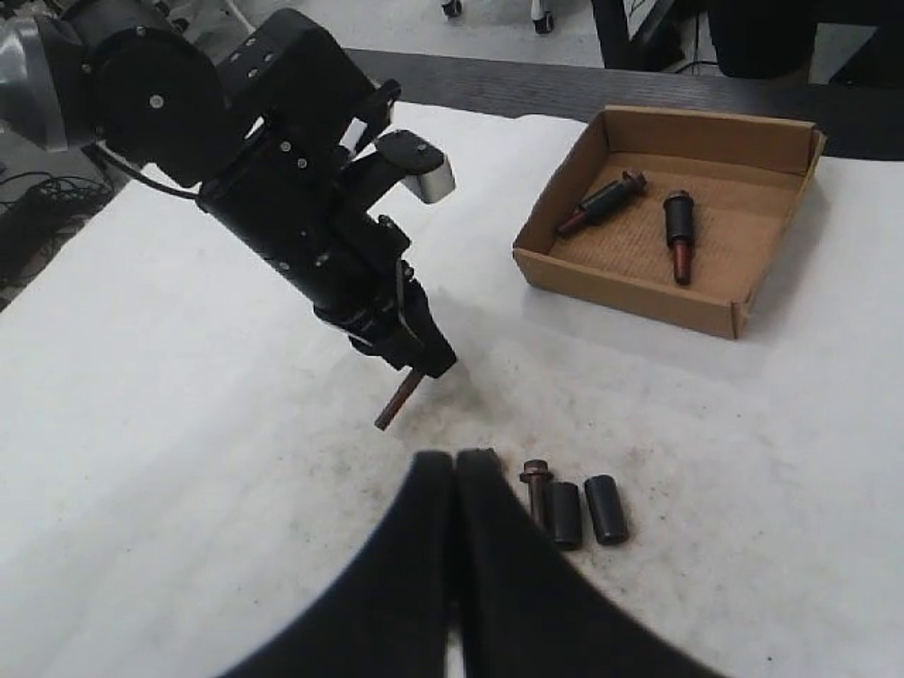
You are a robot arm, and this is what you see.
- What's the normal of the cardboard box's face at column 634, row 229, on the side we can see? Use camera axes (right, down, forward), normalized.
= x=-0.34, y=-0.54, z=-0.77
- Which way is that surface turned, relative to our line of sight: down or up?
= up
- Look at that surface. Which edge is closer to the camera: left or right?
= right
